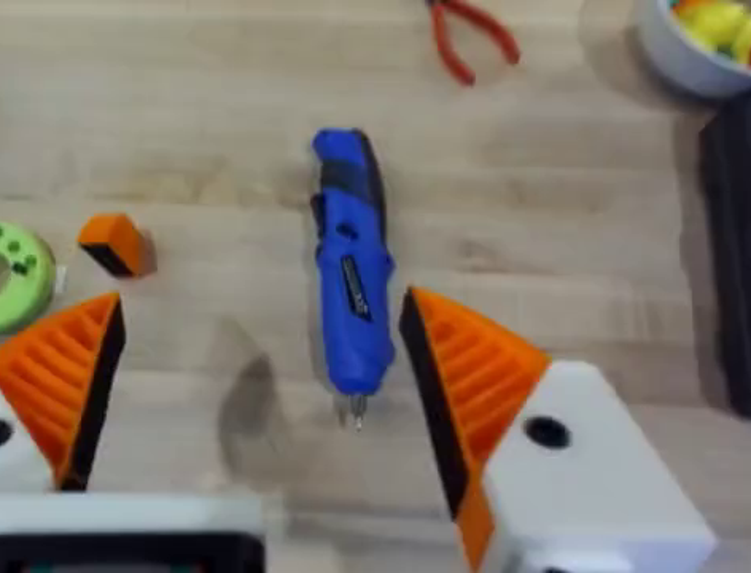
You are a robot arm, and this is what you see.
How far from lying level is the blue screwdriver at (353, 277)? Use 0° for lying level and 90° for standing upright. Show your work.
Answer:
Ends: lower (361, 428); upper (344, 127)
Axis, upper to lower (right, down, forward): (0.06, 0.95, -0.30)
Up: (0.15, -0.26, -0.95)
Result: 2 degrees
